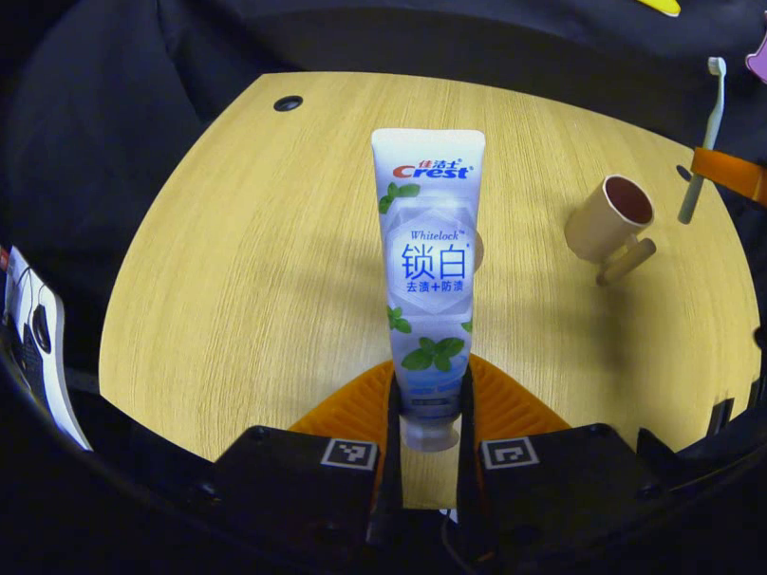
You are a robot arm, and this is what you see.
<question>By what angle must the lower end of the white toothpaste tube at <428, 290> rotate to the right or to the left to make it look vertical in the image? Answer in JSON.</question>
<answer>{"turn": "left", "degrees": 2}</answer>
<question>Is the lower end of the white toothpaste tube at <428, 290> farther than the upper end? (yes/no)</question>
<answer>yes</answer>
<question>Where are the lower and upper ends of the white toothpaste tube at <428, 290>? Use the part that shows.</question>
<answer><435, 451> and <423, 128></answer>
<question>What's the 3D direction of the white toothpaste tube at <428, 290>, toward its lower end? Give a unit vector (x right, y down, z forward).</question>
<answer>[0.07, 0.93, 0.35]</answer>
